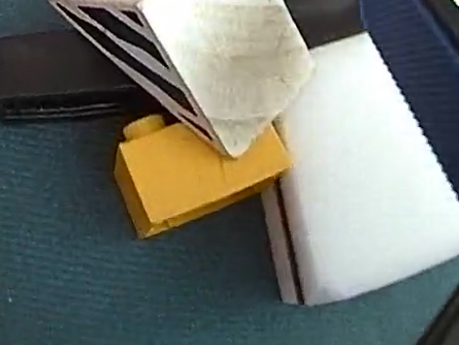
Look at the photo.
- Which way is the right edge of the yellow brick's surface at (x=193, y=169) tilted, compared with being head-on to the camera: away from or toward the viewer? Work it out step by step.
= Normal (right, down, forward): x=0.20, y=-0.18, z=-0.96
Result: away
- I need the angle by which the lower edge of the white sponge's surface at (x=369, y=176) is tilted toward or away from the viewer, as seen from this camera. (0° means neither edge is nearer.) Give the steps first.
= Normal (right, down, forward): x=0.20, y=-0.12, z=-0.97
Result: toward by 8°
